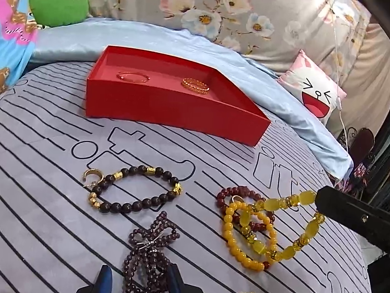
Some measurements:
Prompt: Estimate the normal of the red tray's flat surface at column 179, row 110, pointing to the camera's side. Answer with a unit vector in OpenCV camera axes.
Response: [0.20, 0.65, -0.73]

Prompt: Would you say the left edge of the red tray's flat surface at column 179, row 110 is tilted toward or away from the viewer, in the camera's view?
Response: toward the viewer

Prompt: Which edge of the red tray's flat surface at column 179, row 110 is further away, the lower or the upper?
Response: the lower edge

